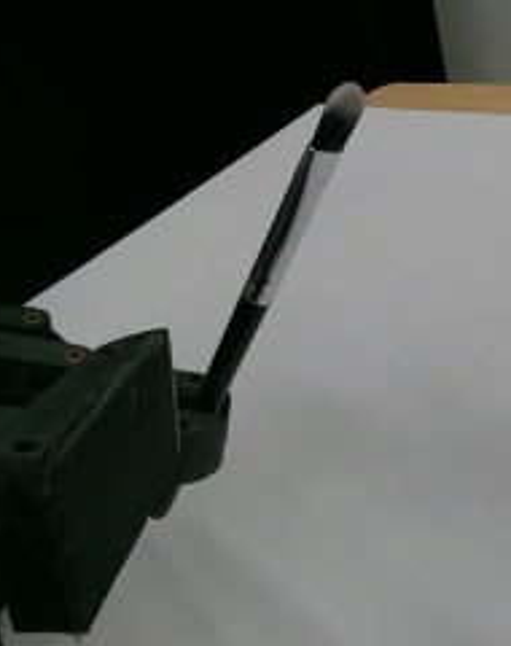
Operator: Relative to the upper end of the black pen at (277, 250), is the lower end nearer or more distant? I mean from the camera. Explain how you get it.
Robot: Ends: lower (203, 411); upper (354, 84)
Axis, upper to lower (right, down, forward): (-0.33, 0.71, 0.62)
Result: more distant
